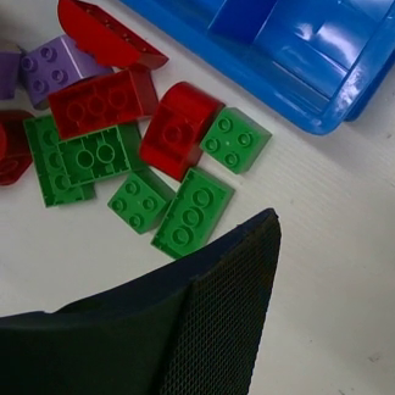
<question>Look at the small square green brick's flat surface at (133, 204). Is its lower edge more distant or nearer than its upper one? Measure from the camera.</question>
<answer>More distant.</answer>
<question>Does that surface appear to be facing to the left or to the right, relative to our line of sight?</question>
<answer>Left.</answer>
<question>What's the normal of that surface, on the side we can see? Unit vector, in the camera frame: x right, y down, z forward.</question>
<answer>(-0.44, 0.17, -0.88)</answer>
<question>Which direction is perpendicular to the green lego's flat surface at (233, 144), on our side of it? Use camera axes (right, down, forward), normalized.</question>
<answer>(-0.45, 0.17, -0.88)</answer>
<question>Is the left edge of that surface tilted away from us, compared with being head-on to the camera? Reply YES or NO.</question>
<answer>YES</answer>
